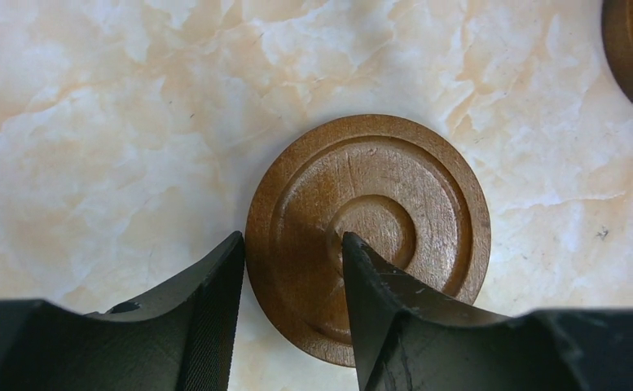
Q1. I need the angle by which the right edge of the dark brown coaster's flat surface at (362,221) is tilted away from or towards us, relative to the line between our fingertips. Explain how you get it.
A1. Normal (right, down, forward): [0.15, 0.03, -0.99]
Line between the fingertips: [1.00, 0.00, 0.07]
Result: Away by 5 deg.

